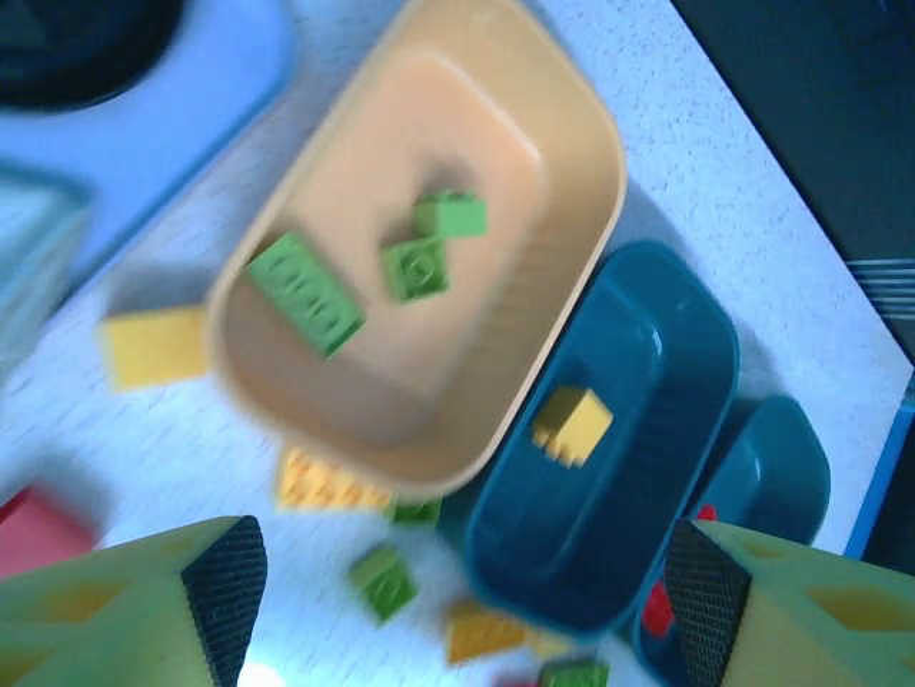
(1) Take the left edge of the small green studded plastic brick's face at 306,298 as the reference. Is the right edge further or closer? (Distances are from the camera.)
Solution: further
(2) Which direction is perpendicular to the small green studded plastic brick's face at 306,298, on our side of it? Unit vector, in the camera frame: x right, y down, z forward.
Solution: [0.45, 0.16, -0.88]
